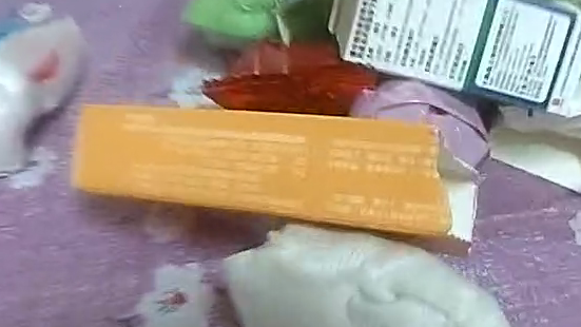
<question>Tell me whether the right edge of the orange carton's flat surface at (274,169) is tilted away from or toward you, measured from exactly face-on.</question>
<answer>toward me</answer>
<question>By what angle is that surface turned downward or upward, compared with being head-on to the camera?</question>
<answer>2° downward</answer>
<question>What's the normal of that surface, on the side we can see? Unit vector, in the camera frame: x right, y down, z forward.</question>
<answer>(-0.38, 0.02, -0.92)</answer>
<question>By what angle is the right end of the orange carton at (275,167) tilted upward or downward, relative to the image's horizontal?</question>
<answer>6° downward</answer>
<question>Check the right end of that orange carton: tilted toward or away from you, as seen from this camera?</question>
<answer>toward me</answer>
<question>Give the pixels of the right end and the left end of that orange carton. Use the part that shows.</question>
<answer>(478,189) and (72,147)</answer>
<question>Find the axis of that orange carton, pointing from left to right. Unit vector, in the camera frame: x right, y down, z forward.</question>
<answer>(0.92, 0.09, -0.38)</answer>
